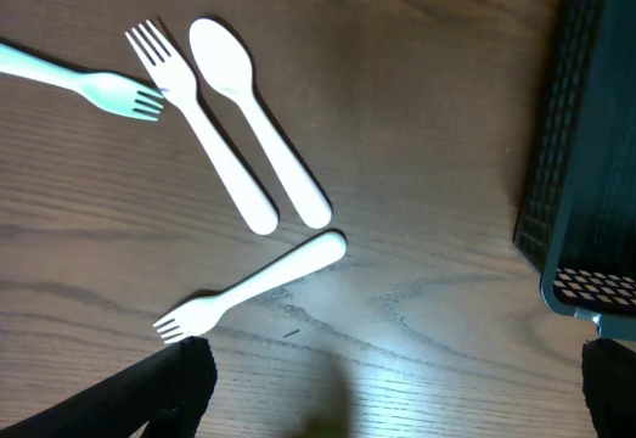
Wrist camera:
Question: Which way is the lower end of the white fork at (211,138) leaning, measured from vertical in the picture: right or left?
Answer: right

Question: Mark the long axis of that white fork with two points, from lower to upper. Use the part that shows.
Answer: (270,232) and (139,24)

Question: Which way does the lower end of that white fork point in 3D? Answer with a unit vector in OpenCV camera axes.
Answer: x=0.51, y=0.86, z=0.07

